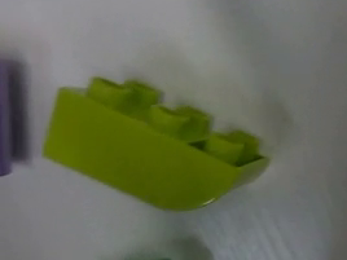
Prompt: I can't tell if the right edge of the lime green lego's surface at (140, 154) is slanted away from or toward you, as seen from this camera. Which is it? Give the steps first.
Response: Normal (right, down, forward): x=-0.40, y=0.06, z=-0.92
Result: Toward.

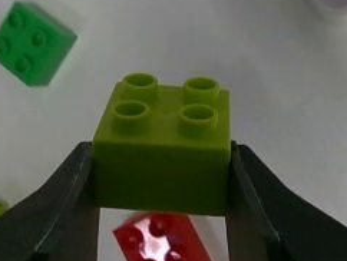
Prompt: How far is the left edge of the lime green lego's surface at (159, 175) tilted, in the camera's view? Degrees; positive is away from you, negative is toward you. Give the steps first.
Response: Normal (right, down, forward): x=-0.09, y=0.55, z=-0.83
Result: 8

